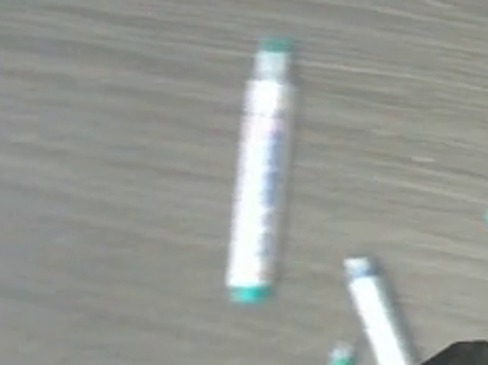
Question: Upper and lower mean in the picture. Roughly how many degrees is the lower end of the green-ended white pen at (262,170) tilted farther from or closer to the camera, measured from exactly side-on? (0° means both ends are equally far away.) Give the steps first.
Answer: Ends: lower (247,302); upper (278,37)
Axis, upper to lower (right, down, forward): [-0.12, 0.99, -0.09]
Result: 6° closer to the camera

